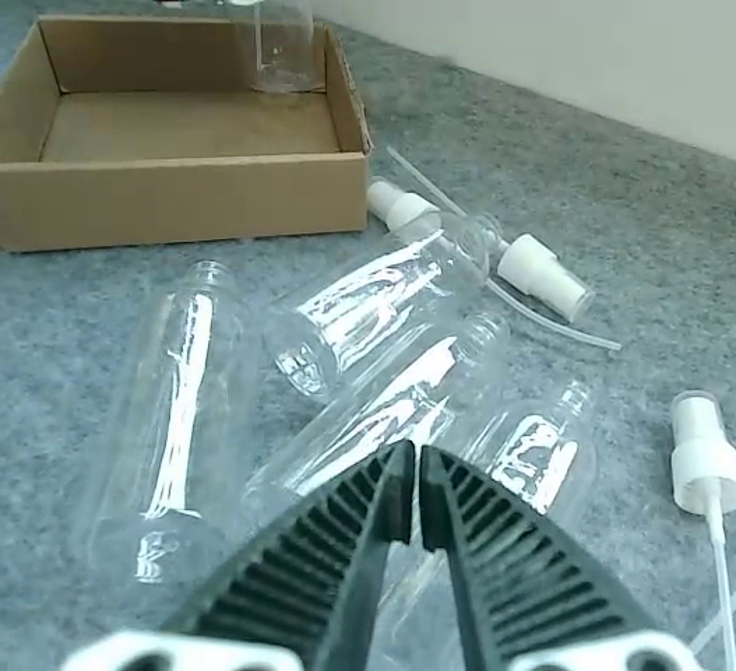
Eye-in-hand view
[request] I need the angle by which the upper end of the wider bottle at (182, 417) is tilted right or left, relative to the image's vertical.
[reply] Right by 14°
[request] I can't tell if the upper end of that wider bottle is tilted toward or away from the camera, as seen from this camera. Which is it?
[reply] Away
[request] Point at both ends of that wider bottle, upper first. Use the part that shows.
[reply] (221, 264) and (139, 586)
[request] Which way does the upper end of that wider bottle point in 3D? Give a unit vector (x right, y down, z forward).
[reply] x=0.01, y=-0.74, z=0.68
